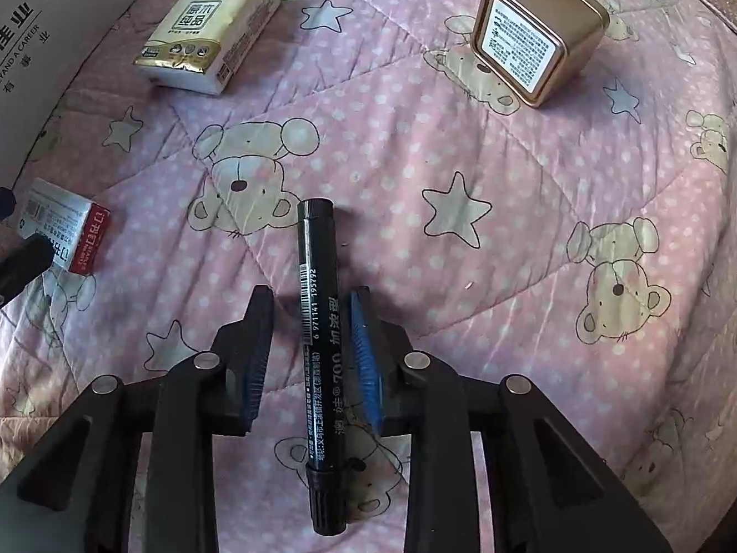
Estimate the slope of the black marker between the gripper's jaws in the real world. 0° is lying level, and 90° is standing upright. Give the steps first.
Ends: upper (x=315, y=198); lower (x=328, y=536)
Axis, lower to upper (right, down, forward): x=-0.07, y=-0.99, z=0.10
Up: x=-0.01, y=-0.10, z=-0.99
Result: 0 deg
